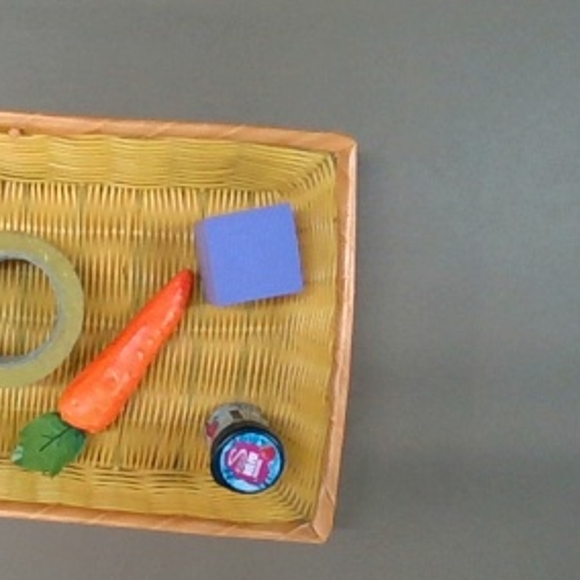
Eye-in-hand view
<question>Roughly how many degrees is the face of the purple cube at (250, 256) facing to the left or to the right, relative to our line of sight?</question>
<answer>Right by 9°</answer>
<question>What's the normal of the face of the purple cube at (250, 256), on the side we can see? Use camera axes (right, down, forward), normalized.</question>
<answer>(0.20, 0.02, -0.98)</answer>
